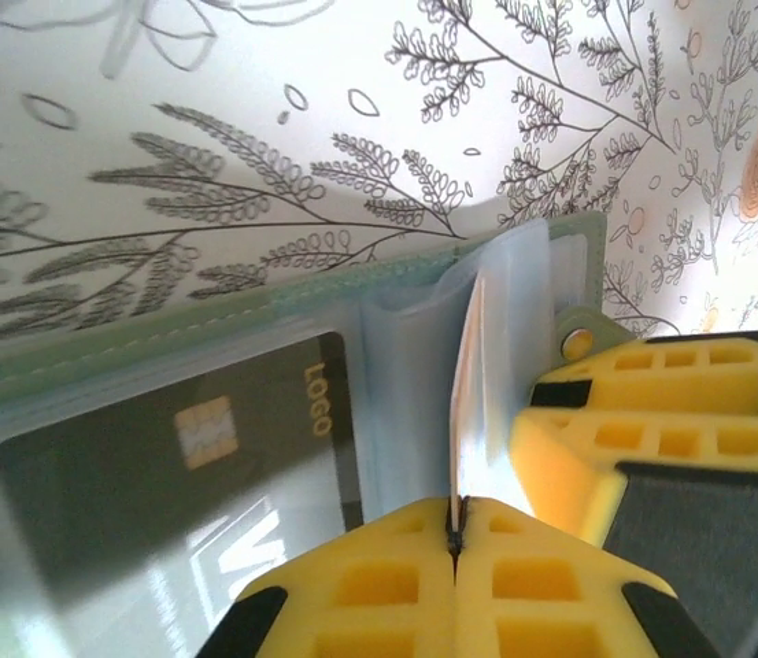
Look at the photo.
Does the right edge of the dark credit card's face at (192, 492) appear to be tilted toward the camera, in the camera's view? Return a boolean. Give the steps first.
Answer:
Normal (right, down, forward): [0.56, 0.24, -0.79]
Result: false
